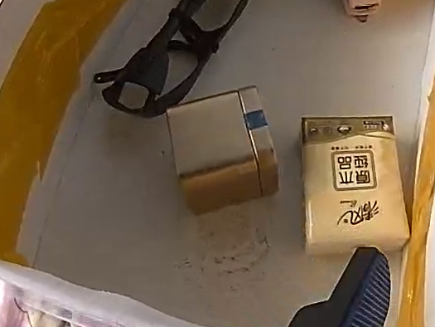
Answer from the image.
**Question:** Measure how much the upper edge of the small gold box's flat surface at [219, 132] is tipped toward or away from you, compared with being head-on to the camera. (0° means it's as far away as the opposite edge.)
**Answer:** 28 deg away

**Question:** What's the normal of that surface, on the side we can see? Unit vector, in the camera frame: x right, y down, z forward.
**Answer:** x=-0.15, y=-0.41, z=-0.90

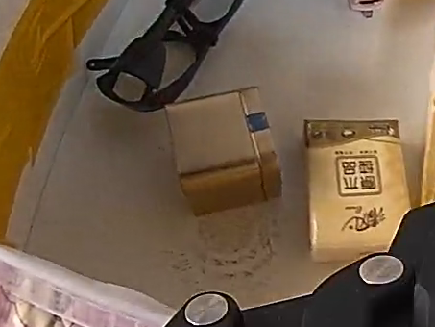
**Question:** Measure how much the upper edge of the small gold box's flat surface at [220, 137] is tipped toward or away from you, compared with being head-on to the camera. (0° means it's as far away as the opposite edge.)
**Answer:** 26 deg away

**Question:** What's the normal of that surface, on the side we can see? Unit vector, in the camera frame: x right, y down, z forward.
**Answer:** x=-0.13, y=-0.40, z=-0.91

